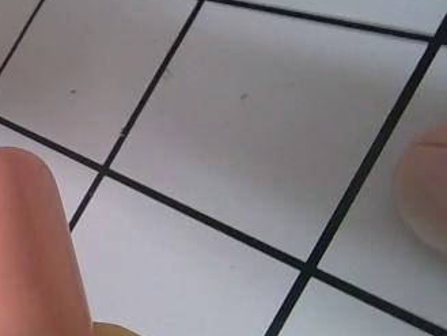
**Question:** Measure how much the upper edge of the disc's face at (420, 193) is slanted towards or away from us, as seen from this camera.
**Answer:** 3° towards

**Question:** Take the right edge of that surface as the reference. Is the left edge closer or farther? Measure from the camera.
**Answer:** Farther

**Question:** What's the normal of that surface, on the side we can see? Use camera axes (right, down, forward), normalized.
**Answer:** [-0.63, 0.02, -0.77]

